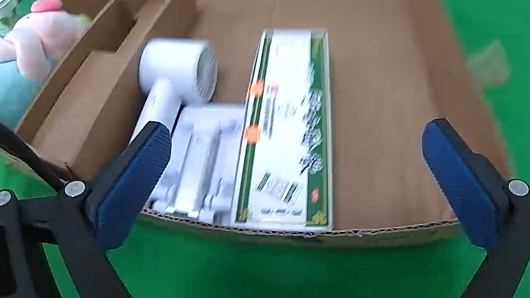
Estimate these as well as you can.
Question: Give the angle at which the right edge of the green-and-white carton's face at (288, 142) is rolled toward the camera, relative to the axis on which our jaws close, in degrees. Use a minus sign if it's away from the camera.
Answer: 3

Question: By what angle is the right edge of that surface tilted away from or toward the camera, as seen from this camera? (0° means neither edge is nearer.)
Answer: 4 degrees toward

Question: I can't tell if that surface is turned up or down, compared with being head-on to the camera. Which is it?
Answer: Up

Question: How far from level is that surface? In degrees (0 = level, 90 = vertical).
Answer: 5 degrees

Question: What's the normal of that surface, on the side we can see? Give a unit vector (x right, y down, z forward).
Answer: [-0.12, -0.43, -0.89]

